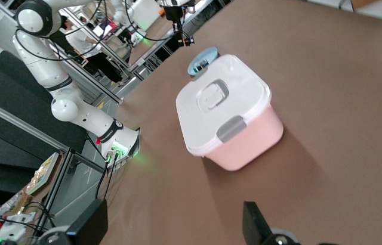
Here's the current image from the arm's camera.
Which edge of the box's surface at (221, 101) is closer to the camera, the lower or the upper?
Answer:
the lower edge
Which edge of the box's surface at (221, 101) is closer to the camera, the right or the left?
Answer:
the right edge
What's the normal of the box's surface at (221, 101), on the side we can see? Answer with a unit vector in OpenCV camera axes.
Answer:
x=-0.63, y=-0.58, z=-0.52
